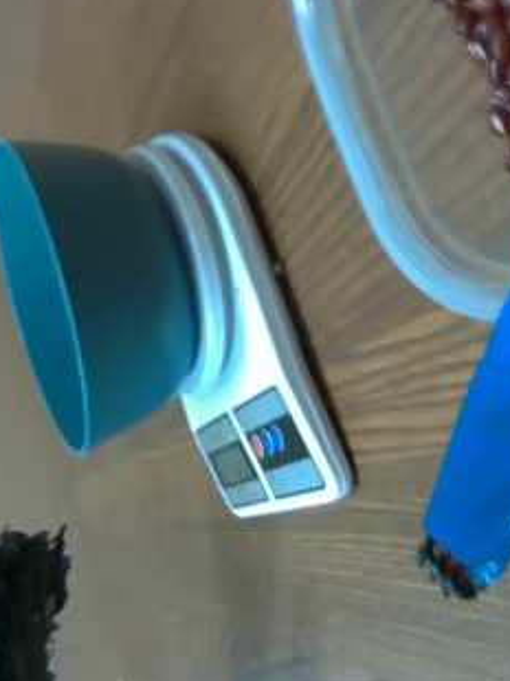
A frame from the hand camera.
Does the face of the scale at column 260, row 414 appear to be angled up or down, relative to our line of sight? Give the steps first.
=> Normal (right, down, forward): [-0.84, 0.33, -0.44]
Result: down
